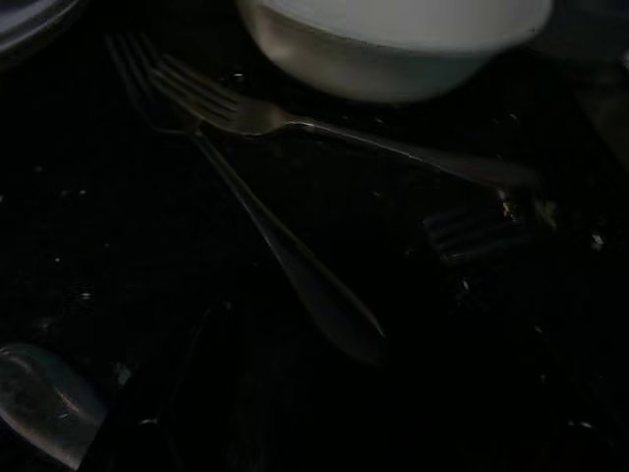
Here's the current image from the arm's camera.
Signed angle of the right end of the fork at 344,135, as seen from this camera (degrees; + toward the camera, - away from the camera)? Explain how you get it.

Ends: right 539,183; left 150,89
Axis, left to right (right, down, forward): [0.97, 0.23, 0.02]
Result: -3

